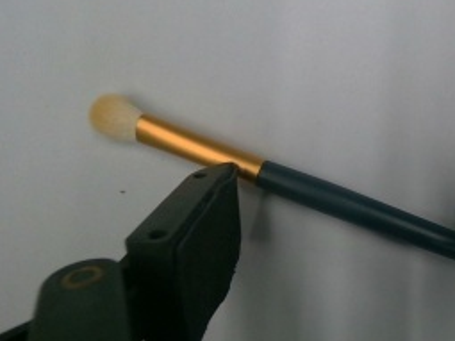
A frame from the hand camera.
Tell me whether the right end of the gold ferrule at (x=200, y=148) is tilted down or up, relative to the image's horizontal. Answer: down
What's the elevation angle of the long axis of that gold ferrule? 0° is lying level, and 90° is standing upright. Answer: 0°
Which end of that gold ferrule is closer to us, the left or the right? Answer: the right end
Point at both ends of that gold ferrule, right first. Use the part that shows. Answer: (x=260, y=166) and (x=134, y=127)
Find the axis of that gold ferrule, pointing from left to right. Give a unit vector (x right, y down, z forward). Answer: [0.92, 0.29, -0.27]
